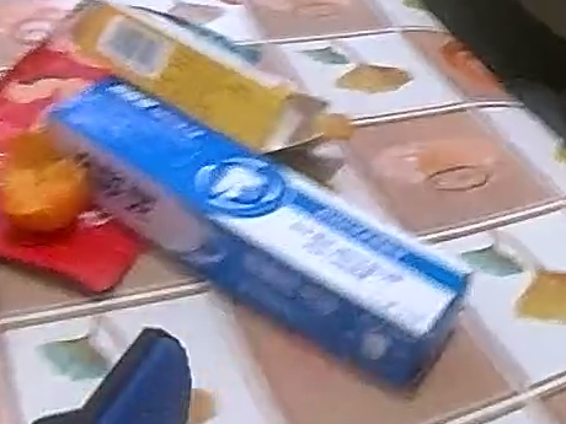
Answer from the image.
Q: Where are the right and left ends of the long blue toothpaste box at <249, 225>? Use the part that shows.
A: <444, 348> and <63, 91>
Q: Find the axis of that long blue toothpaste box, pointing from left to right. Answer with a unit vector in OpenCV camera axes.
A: (0.78, 0.50, -0.37)
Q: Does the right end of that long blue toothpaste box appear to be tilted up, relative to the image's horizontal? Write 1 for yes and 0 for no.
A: 0
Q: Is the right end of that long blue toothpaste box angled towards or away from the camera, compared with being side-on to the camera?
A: towards the camera
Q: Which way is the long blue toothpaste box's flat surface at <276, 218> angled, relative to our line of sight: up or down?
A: up
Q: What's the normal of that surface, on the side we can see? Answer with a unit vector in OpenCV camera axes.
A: (0.10, -0.74, -0.67)
